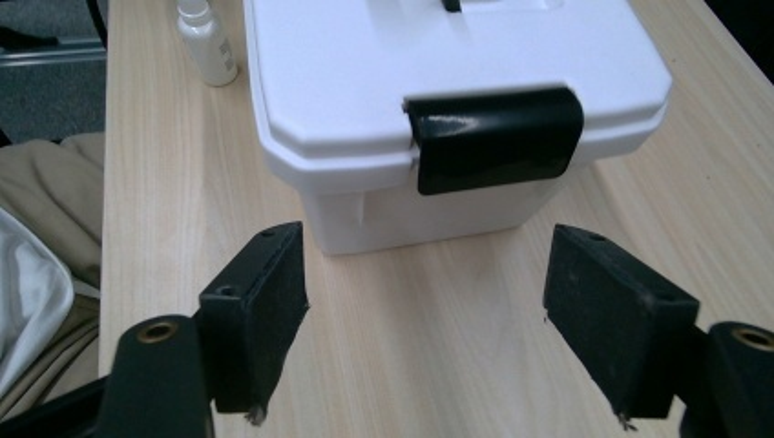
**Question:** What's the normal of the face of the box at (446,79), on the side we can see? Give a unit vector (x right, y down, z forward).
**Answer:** [0.10, -0.40, -0.91]

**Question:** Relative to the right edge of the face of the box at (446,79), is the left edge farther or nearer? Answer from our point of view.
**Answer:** nearer

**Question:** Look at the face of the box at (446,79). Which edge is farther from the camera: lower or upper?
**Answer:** the upper edge

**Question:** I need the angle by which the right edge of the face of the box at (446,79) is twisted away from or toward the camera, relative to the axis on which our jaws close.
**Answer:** 5° away from the camera

